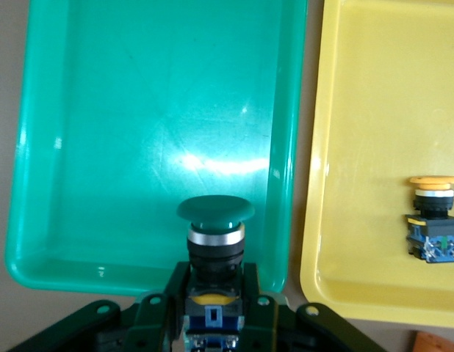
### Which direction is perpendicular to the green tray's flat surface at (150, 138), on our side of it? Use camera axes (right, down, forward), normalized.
[-0.02, -0.03, -1.00]

